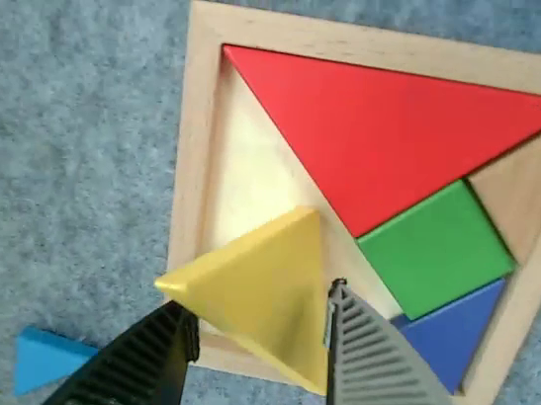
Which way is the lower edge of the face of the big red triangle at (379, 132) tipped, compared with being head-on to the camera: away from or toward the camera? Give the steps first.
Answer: Normal (right, down, forward): (-0.02, 0.30, -0.95)
Result: away
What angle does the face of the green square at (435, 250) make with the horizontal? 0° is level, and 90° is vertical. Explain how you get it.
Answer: Normal (right, down, forward): (-0.03, 0.35, -0.94)
Up: (-0.04, 0.32, -0.95)
Result: 1 deg
